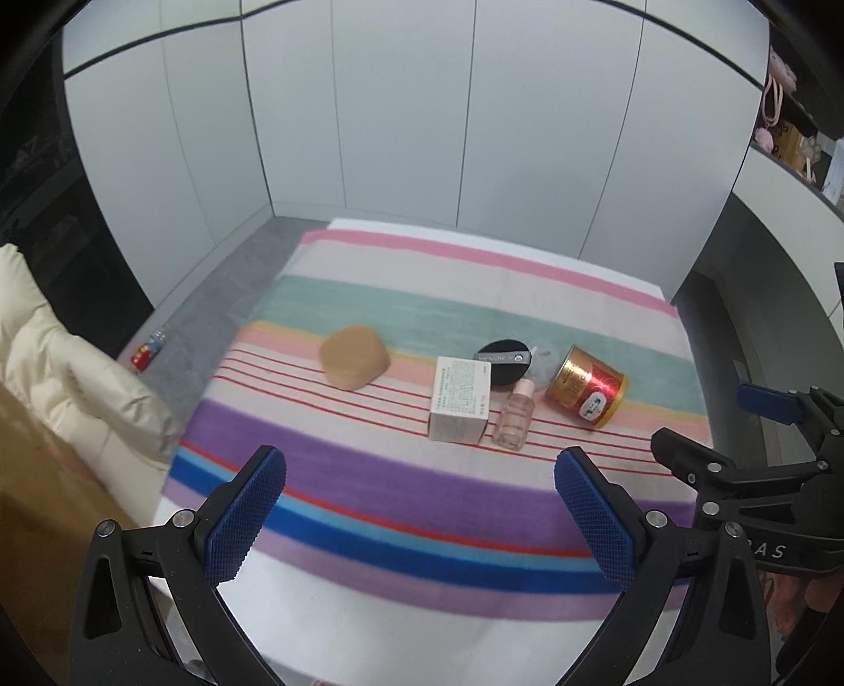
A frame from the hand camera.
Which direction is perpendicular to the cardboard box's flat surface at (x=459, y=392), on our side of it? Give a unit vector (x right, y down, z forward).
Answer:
x=0.02, y=-0.61, z=-0.79
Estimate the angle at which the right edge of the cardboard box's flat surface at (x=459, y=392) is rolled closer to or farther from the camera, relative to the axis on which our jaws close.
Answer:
0°
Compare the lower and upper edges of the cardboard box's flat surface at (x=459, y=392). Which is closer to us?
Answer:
lower
